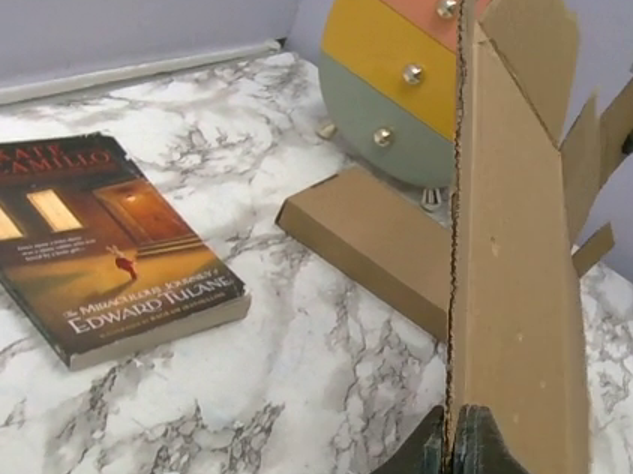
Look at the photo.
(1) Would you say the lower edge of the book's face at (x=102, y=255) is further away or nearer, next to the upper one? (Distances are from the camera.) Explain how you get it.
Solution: Normal (right, down, forward): x=0.28, y=-0.74, z=-0.61
Result: Nearer.
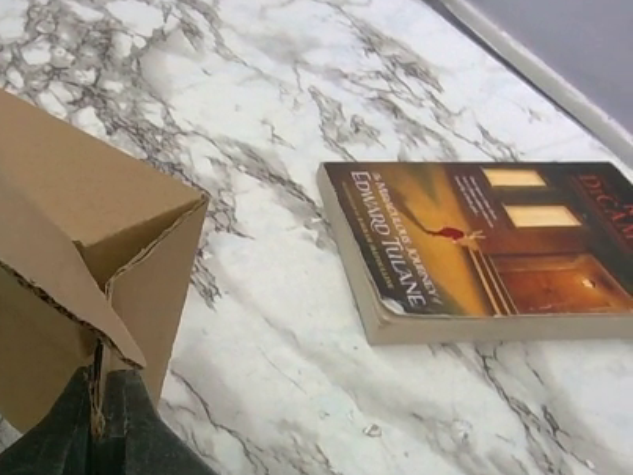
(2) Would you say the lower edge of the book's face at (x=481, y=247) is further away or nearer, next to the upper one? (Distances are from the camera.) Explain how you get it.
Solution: Normal (right, down, forward): x=0.25, y=-0.71, z=-0.65
Result: Nearer.
